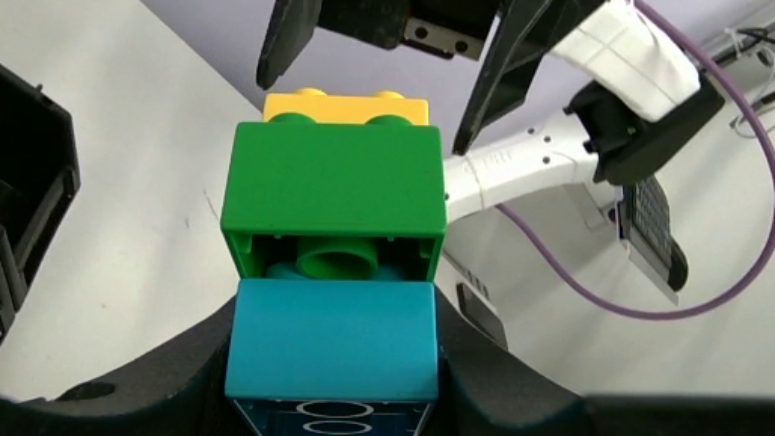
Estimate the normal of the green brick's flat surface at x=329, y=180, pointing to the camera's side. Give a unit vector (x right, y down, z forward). x=0.00, y=-0.53, z=-0.85
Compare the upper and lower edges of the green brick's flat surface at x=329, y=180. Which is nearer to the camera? Lower
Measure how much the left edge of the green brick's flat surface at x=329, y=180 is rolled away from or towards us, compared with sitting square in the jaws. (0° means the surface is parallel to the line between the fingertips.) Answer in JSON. {"direction": "away", "degrees": 1}
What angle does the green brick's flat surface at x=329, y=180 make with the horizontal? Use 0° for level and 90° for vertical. 55 deg
